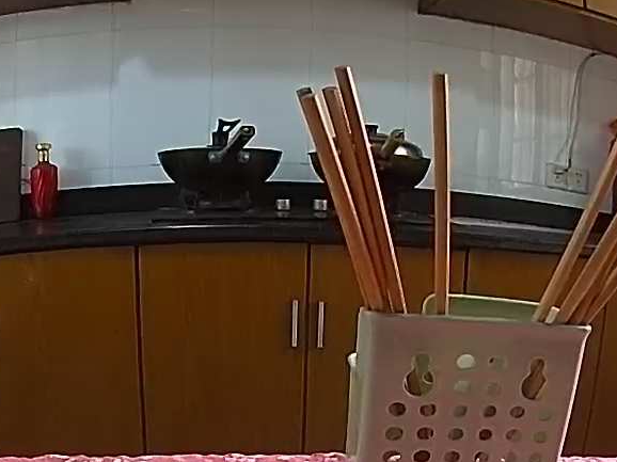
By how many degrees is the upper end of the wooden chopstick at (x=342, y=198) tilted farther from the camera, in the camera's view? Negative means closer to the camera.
-22
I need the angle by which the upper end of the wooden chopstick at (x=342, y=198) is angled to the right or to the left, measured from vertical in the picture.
to the left by 18 degrees
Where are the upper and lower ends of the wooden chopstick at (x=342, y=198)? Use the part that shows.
(x=305, y=86) and (x=376, y=311)
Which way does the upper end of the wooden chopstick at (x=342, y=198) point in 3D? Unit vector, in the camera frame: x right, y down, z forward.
[-0.29, -0.87, -0.39]
